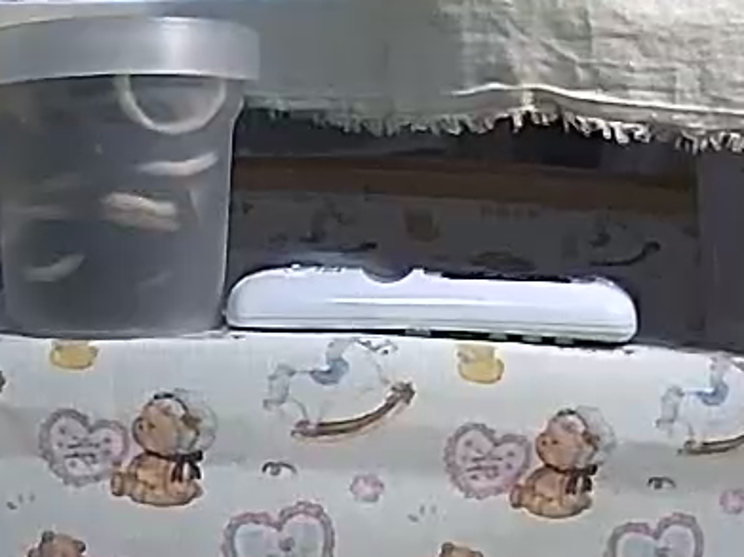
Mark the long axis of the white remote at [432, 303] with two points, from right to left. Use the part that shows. [637, 315] and [227, 297]
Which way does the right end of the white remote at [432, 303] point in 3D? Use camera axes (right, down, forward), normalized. x=1.00, y=0.03, z=-0.05
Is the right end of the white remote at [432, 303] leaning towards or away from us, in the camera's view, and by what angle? 0°.
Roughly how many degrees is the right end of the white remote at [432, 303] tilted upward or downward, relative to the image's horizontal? 3° down.
